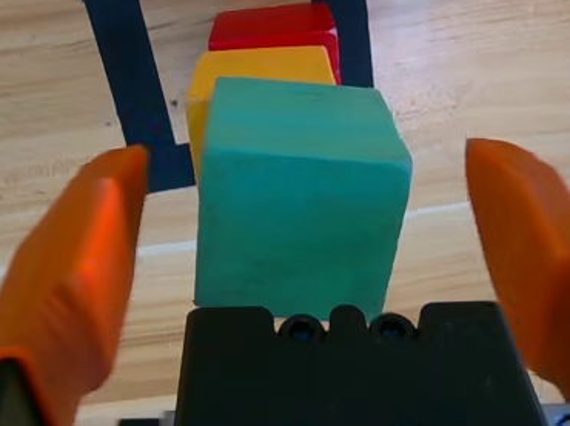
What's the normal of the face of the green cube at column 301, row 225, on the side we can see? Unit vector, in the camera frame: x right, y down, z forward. (-0.01, 0.52, -0.85)
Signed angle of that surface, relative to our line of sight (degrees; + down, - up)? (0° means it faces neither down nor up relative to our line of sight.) 33
